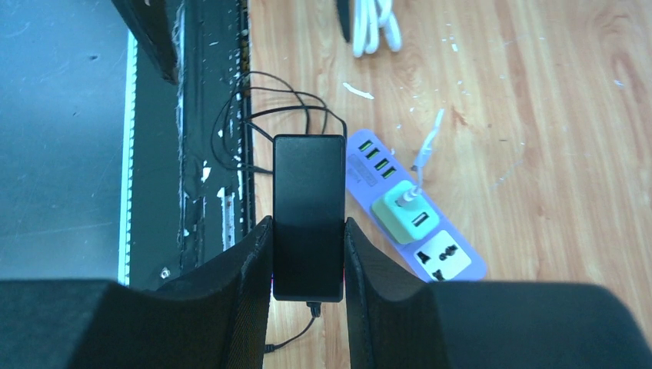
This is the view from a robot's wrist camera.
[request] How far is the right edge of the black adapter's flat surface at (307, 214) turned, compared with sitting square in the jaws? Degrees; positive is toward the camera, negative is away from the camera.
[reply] 3
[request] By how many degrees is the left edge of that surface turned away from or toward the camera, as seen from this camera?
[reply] Away from the camera by 6 deg
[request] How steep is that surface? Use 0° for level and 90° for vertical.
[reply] 14 deg
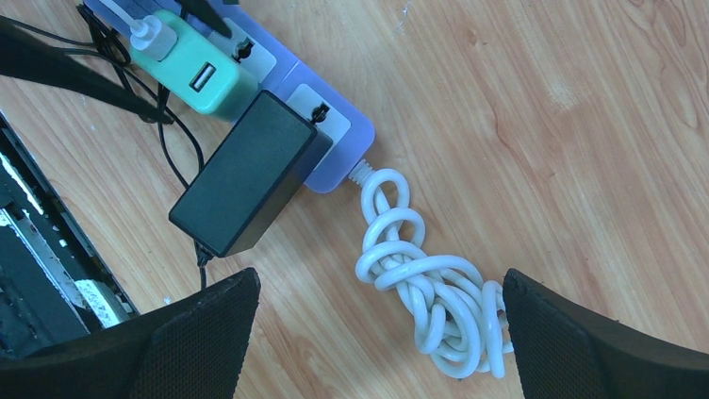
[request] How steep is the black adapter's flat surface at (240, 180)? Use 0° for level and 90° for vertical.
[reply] 0 deg
